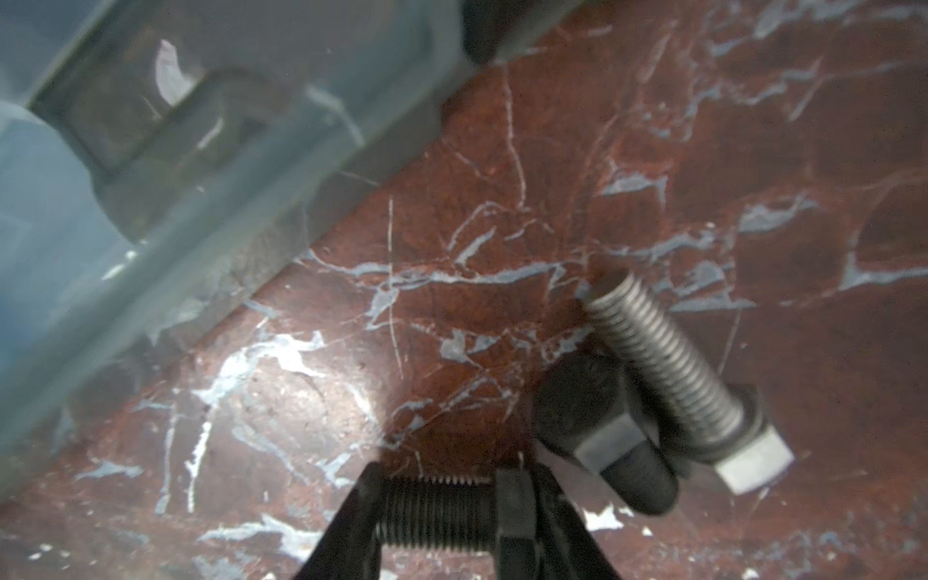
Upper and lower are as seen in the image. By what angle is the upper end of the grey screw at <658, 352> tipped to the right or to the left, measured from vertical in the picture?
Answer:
to the left by 39°
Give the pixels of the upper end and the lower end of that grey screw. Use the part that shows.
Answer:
<601, 281> and <729, 440>
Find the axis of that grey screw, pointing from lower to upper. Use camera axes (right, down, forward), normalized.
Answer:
[-0.66, -0.75, -0.03]
